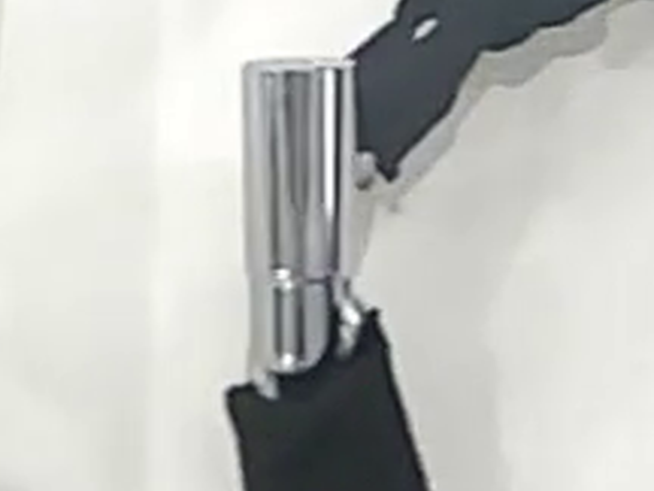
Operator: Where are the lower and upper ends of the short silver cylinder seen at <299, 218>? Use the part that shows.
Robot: <303, 385> and <294, 56>
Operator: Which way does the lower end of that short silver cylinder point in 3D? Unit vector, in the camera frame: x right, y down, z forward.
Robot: [0.02, 0.99, 0.17]
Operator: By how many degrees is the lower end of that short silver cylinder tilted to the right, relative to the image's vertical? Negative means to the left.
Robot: 1
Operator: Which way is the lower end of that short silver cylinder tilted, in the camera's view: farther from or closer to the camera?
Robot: Farther
